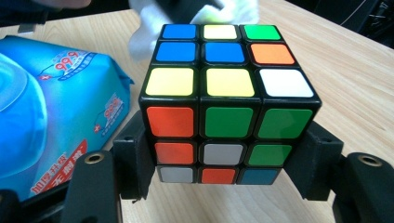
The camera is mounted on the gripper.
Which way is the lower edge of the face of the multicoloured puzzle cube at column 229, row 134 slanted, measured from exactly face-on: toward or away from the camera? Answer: away from the camera
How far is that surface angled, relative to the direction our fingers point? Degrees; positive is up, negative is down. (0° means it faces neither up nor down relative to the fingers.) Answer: -27
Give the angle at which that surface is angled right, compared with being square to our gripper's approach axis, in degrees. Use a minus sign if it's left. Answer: 0
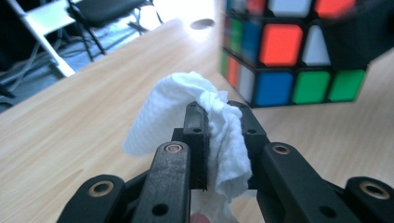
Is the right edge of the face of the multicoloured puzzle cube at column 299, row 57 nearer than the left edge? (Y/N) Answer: N
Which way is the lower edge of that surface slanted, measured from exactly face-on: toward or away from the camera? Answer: away from the camera
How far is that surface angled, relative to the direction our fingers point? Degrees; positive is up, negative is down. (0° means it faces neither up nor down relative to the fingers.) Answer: -11
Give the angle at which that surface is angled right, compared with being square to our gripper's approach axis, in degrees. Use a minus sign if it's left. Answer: 7
